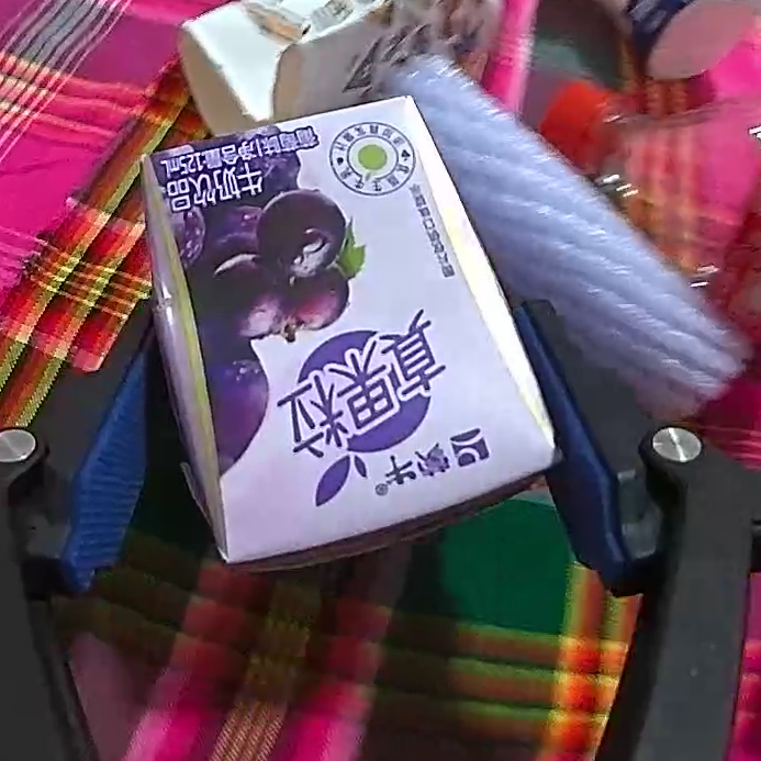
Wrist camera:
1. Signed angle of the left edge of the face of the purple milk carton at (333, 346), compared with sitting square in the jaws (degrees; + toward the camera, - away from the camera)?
2
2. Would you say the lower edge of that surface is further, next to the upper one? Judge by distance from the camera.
No.
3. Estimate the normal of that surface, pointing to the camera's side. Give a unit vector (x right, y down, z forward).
[0.10, -0.22, -0.97]
